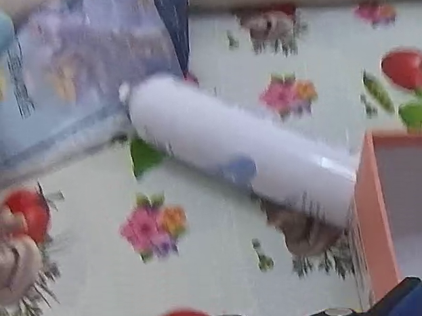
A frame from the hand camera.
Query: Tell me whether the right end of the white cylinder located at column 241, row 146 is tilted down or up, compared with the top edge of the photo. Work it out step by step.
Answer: Ends: right column 358, row 200; left column 128, row 89
Result: Down
